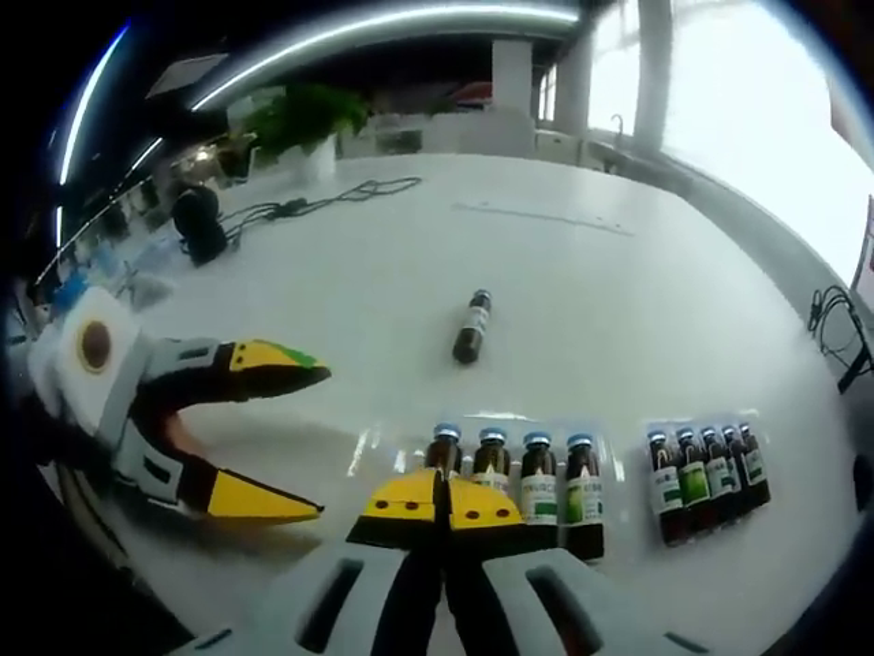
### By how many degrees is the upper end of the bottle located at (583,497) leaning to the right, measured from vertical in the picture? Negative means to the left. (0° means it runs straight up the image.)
-3

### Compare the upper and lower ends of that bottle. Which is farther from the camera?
The upper end.

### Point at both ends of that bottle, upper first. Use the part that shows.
(577,434) and (584,560)

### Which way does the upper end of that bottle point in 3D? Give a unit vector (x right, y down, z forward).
[0.17, -0.66, 0.74]

